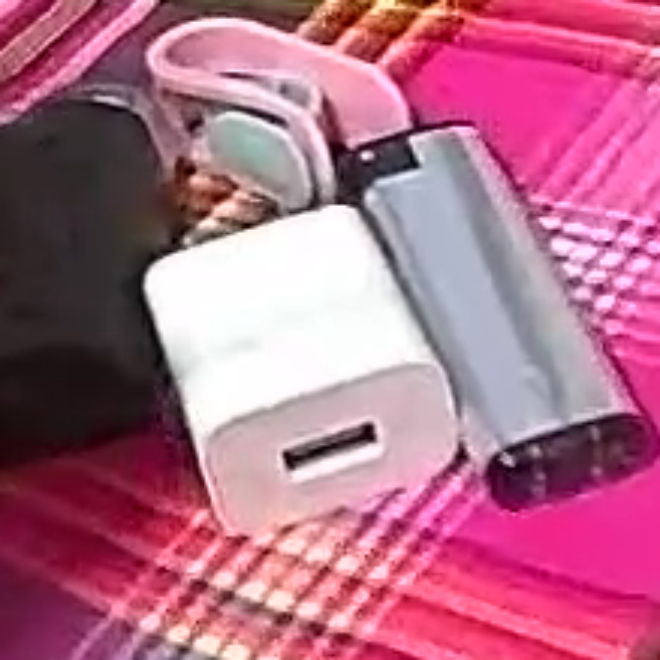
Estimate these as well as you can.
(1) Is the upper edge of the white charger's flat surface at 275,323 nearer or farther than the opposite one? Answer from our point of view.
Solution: farther
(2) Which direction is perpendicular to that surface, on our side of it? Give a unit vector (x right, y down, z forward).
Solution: x=-0.21, y=-0.77, z=-0.60
